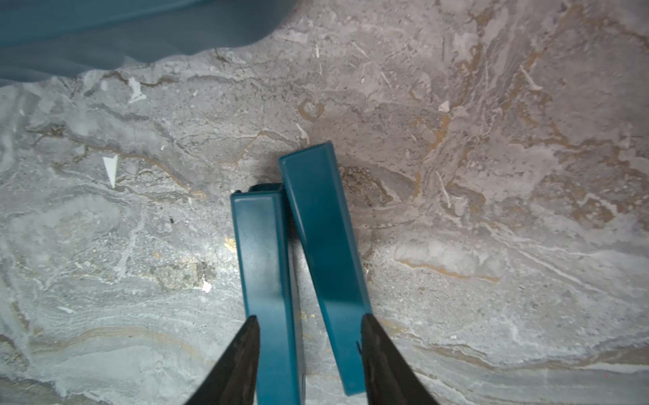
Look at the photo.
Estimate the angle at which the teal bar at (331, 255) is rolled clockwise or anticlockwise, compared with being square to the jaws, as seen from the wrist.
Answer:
Anticlockwise by 14 degrees.
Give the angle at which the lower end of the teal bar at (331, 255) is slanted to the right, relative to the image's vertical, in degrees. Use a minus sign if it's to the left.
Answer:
12
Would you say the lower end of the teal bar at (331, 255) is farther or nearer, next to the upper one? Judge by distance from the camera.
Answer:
Farther.
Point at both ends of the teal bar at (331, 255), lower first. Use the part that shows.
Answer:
(361, 392) and (308, 147)
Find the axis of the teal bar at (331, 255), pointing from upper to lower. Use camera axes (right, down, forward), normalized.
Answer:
[0.22, 0.95, 0.20]
